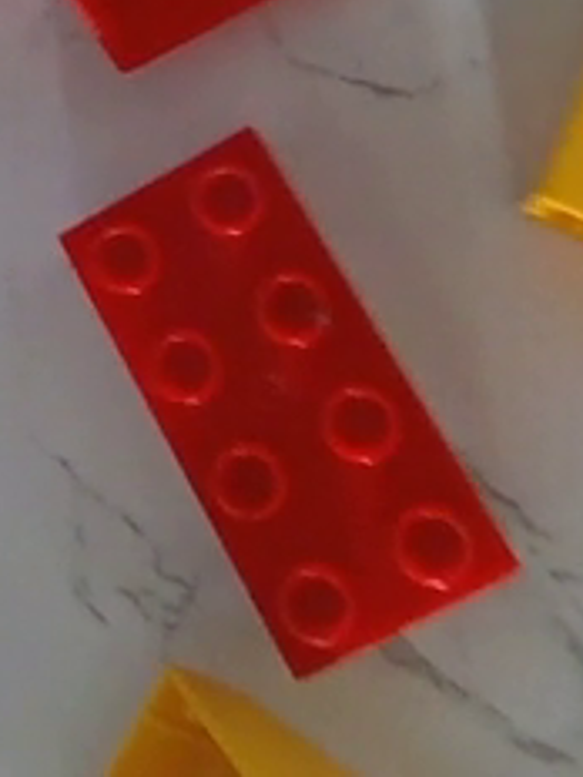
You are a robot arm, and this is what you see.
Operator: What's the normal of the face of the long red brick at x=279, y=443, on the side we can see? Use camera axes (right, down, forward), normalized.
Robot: (-0.06, 0.02, -1.00)
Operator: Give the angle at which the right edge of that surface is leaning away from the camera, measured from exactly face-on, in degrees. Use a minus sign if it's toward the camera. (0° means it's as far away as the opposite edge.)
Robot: -4
